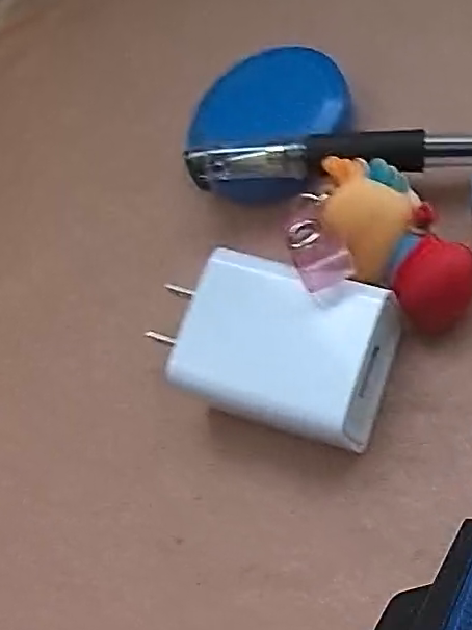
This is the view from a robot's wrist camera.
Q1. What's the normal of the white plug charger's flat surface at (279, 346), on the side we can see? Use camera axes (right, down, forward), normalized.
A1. x=-0.43, y=-0.30, z=-0.85

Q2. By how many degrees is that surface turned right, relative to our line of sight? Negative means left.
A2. -23

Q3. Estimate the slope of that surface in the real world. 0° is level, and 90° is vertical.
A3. 3°

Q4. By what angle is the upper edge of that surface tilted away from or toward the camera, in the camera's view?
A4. away from the camera by 16°

